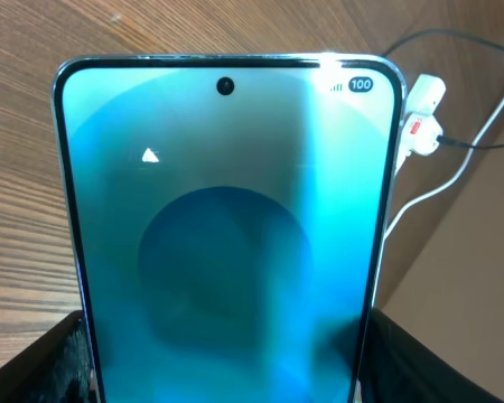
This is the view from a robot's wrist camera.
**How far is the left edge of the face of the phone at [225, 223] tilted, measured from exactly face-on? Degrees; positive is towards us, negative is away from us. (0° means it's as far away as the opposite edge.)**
1

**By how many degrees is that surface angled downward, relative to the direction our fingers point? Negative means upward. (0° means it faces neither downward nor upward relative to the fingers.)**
-6

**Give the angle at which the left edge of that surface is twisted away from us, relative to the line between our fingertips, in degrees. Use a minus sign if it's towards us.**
-1

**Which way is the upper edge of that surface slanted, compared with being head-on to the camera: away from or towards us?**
towards us

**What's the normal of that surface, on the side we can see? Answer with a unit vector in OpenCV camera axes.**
[0.08, 0.34, -0.94]

